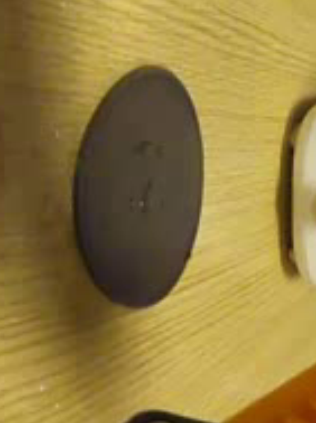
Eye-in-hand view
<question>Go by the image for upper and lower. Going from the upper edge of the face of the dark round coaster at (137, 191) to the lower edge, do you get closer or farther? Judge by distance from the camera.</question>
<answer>Farther.</answer>
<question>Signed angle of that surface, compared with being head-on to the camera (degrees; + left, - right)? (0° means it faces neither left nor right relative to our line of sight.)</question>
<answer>-59</answer>
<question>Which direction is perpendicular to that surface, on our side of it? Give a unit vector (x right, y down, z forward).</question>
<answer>x=0.87, y=0.09, z=-0.49</answer>
